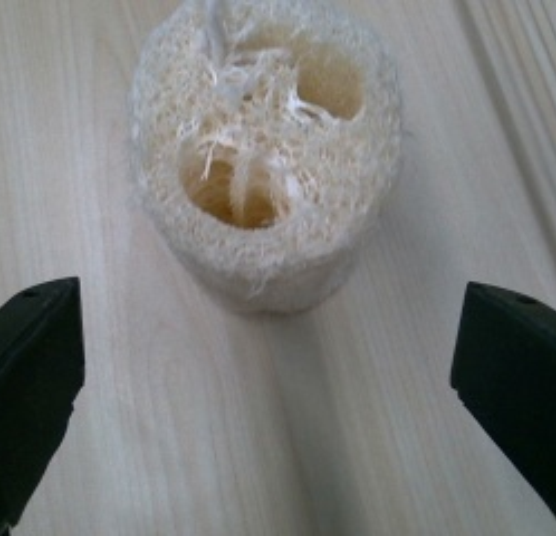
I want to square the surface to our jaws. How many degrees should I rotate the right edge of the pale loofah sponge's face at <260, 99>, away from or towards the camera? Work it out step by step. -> Normal (right, down, forward): x=0.14, y=-0.03, z=-0.99
Line between the fingertips: x=0.99, y=0.01, z=0.12
Result: turn it towards the camera by 1°
